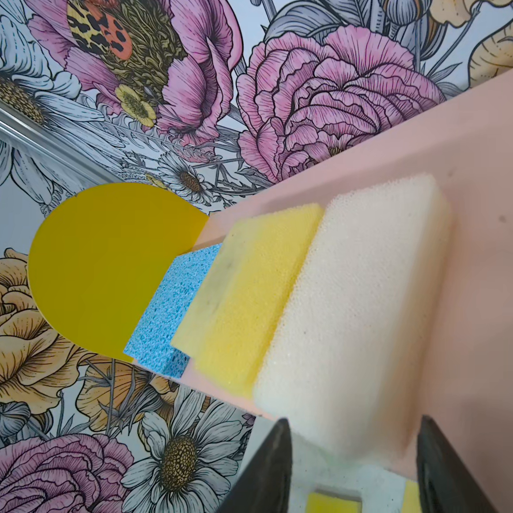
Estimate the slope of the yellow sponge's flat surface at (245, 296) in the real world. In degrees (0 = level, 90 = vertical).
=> 1°
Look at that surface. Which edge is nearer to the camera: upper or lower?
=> lower
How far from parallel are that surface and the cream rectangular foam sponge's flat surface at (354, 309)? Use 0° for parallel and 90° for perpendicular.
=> 9°
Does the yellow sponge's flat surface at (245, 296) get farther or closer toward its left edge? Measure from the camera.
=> farther
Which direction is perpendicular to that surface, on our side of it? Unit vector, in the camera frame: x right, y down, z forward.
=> (-0.79, -0.48, -0.39)
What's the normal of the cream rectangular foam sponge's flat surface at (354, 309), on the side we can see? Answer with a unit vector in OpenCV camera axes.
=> (-0.72, -0.46, -0.52)
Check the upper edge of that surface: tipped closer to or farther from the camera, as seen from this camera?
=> farther
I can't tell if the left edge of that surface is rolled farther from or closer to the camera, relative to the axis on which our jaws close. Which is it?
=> farther
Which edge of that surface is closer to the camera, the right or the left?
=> right
